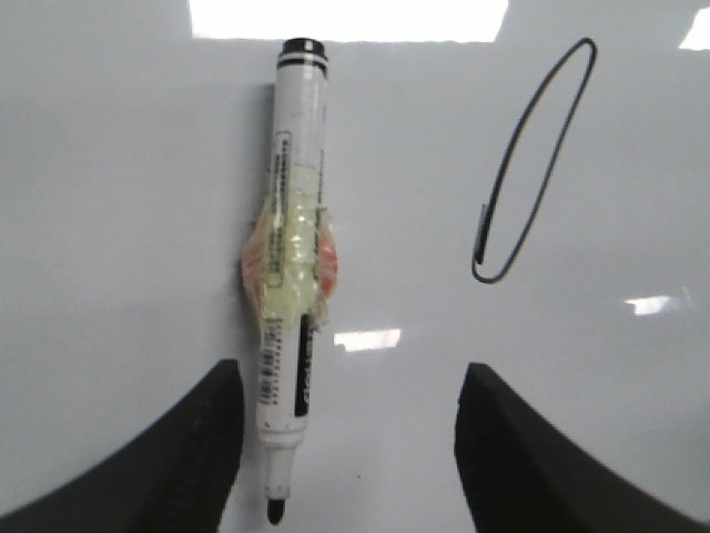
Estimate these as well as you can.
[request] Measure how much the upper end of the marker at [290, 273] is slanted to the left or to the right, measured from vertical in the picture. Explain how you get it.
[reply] Ends: upper [302, 38]; lower [275, 523]
Result: 3 degrees right.
